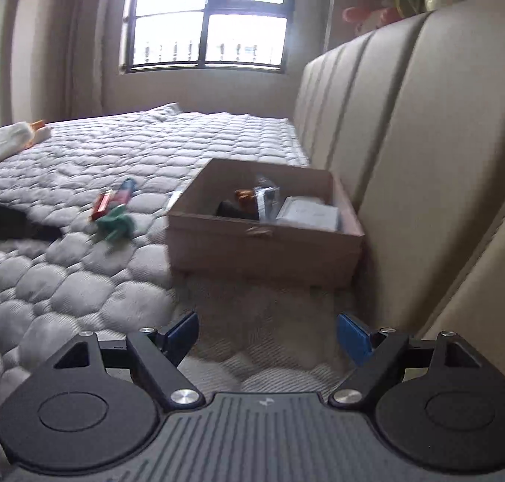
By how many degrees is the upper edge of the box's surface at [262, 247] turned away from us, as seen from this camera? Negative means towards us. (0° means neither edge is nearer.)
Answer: -35
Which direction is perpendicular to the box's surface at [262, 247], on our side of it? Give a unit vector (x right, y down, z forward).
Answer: [-0.10, 0.55, -0.83]
